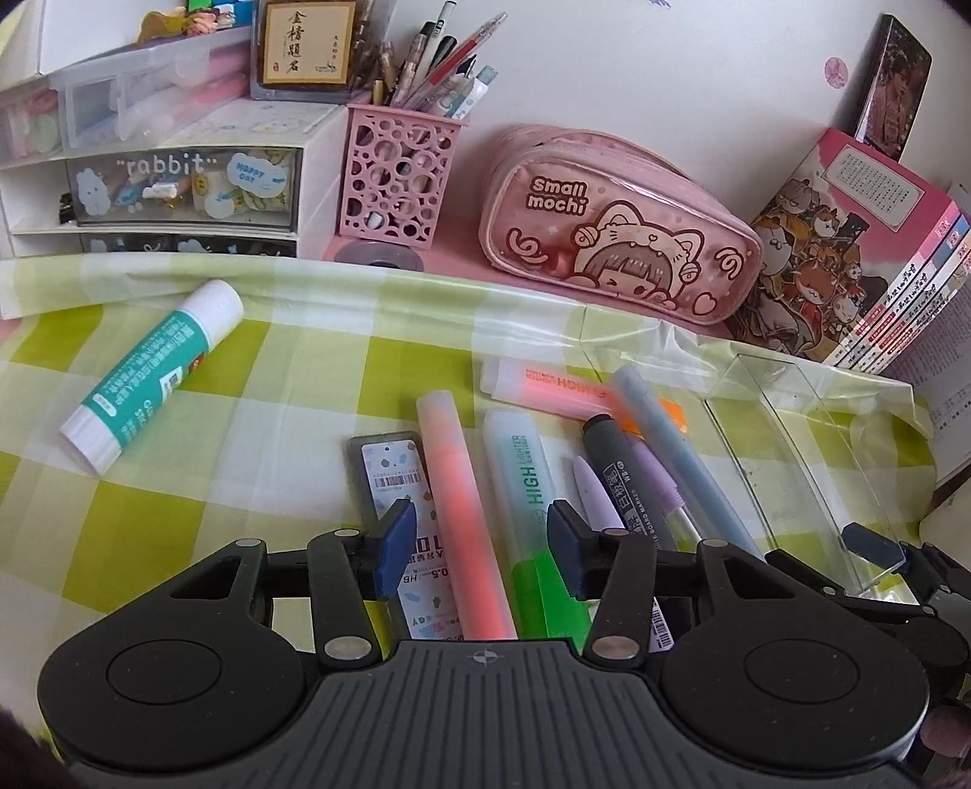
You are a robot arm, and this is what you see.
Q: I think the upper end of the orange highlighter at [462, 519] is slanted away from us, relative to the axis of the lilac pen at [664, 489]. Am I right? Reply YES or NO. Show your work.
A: Ends: upper [433, 391]; lower [493, 644]
Axis, lower to upper (right, down, forward): [-0.23, -0.71, 0.66]
Other ends: upper [631, 433]; lower [694, 546]
Other axis, lower to upper: [-0.42, -0.82, 0.40]
Result: YES
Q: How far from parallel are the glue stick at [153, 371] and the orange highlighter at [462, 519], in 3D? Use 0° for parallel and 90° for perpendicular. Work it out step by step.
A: Ends: lower [83, 459]; upper [233, 289]
Axis, upper to lower (right, down, forward): [-0.25, 0.68, -0.69]
Other ends: upper [433, 391]; lower [493, 644]
Other axis, lower to upper: [-0.23, -0.71, 0.66]
Result: 28°
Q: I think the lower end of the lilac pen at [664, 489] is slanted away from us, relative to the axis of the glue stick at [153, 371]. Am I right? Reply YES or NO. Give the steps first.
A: Ends: lower [694, 546]; upper [631, 433]
Axis, upper to lower (right, down, forward): [0.42, 0.82, -0.40]
Other ends: lower [83, 459]; upper [233, 289]
Other axis, upper to lower: [-0.25, 0.68, -0.69]
Result: YES
